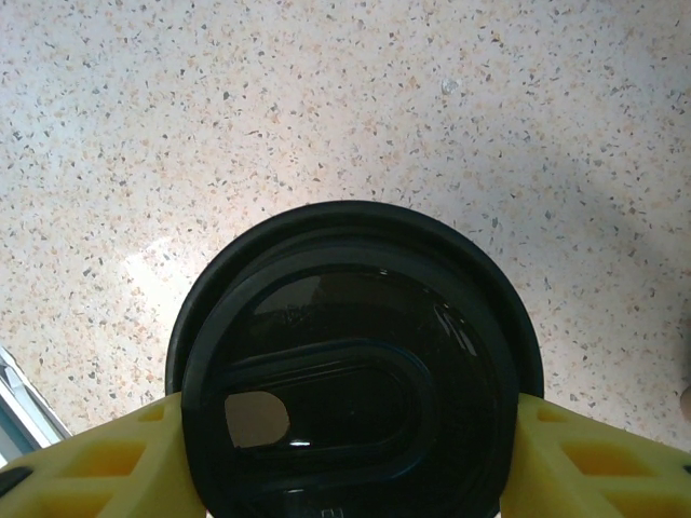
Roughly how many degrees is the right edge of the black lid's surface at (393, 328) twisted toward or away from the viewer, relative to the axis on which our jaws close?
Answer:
5 degrees toward
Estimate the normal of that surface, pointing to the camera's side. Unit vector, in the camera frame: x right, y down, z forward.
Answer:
x=-0.10, y=0.03, z=-0.99
